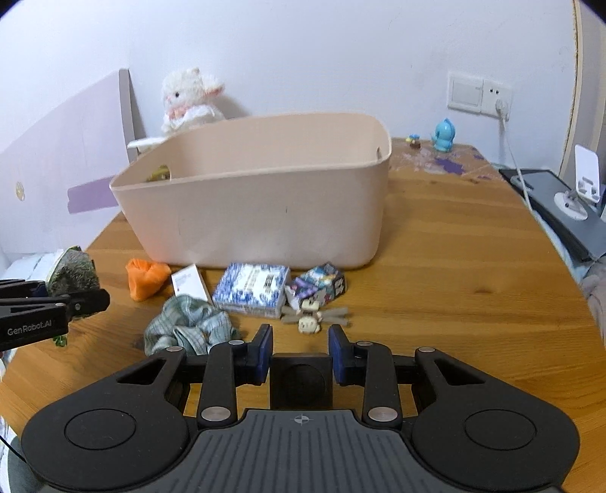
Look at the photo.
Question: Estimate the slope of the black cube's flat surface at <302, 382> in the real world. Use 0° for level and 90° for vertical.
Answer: 40°.

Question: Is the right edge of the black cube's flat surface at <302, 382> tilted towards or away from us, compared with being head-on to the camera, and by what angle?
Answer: 0°.

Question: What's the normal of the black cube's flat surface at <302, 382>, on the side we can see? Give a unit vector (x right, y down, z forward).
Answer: x=0.00, y=-0.19, z=-0.98

